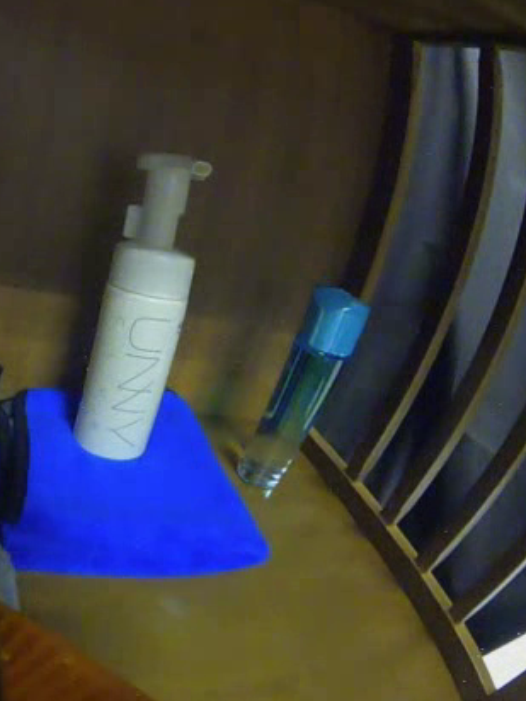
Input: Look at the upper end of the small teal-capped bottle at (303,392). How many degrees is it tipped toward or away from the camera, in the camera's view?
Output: Toward by 25 deg.
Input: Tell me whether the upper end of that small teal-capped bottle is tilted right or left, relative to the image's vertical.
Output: Right.
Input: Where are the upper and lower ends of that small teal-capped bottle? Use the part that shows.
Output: (346,291) and (250,489)
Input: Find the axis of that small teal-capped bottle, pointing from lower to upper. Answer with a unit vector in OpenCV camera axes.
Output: x=0.33, y=-0.87, z=-0.36
